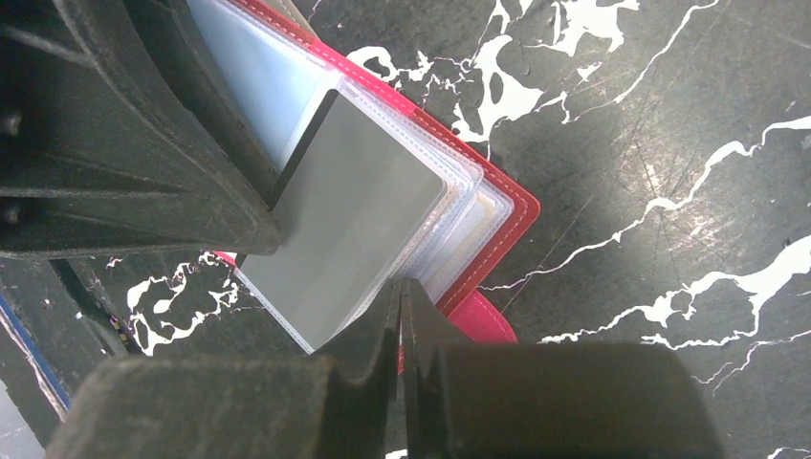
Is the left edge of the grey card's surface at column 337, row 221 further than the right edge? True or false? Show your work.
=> Normal (right, down, forward): [-0.39, 0.16, -0.91]
Result: True.
